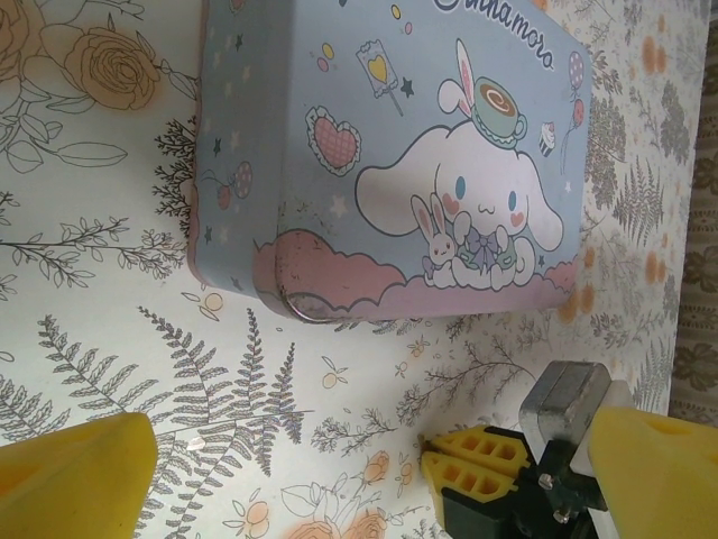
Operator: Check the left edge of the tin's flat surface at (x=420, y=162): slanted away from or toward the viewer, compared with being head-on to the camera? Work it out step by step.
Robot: Normal (right, down, forward): (0.64, 0.07, -0.77)
Result: toward
